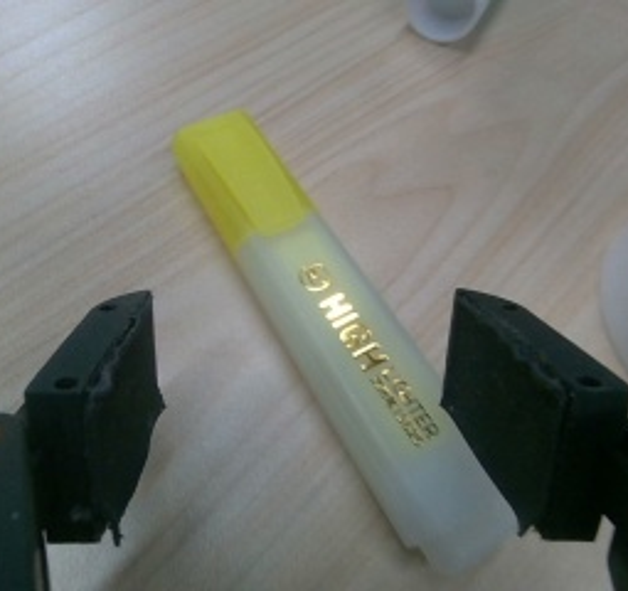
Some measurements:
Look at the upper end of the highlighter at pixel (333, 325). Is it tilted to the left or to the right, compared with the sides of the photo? Left.
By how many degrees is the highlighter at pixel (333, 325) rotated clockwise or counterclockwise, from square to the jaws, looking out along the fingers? CCW by 34 degrees.
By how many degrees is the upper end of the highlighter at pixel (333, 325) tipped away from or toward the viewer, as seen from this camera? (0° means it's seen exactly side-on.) Away by 21 degrees.
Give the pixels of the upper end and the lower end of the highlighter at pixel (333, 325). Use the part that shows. (205, 113) and (475, 564)
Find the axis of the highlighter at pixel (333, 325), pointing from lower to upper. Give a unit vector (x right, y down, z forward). x=-0.48, y=-0.81, z=0.35
